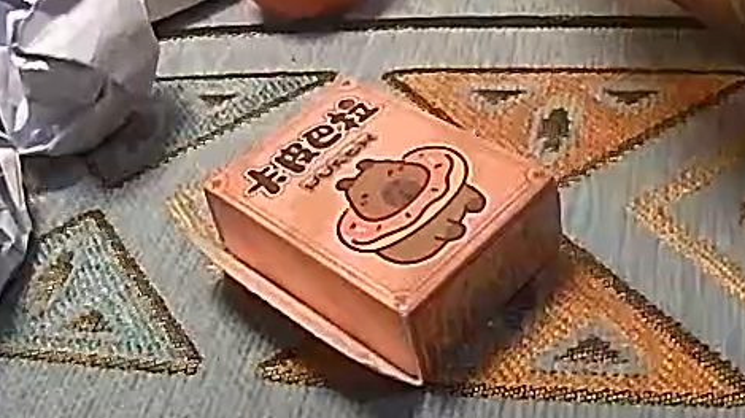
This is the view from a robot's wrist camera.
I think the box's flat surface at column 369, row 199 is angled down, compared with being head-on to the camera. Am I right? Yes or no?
no

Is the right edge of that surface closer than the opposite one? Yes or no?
yes

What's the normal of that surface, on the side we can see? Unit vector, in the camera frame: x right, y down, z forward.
[-0.19, -0.70, -0.69]

